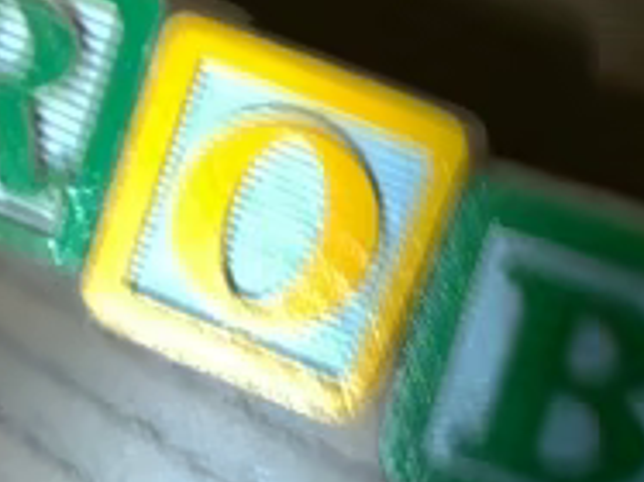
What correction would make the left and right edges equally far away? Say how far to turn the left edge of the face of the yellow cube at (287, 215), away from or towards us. turn it 13 degrees towards us
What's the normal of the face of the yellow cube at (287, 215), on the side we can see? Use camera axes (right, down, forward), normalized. x=-0.20, y=0.07, z=-0.98
